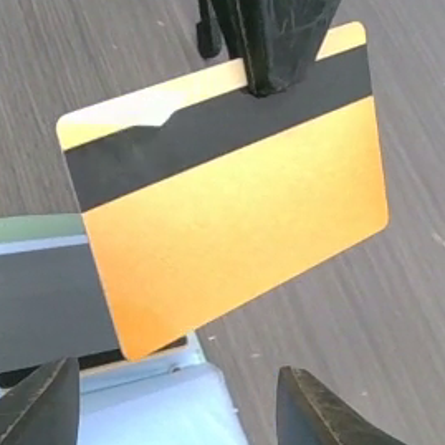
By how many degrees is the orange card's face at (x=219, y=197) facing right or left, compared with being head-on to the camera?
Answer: 35 deg right
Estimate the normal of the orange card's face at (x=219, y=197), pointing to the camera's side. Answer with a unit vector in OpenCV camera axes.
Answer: [0.58, 0.09, -0.81]
